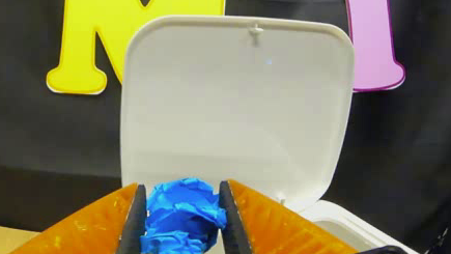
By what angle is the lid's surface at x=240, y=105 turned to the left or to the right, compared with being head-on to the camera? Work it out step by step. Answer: Normal (right, down, forward): [0.25, 0.34, -0.91]
Result: 17 deg to the right.
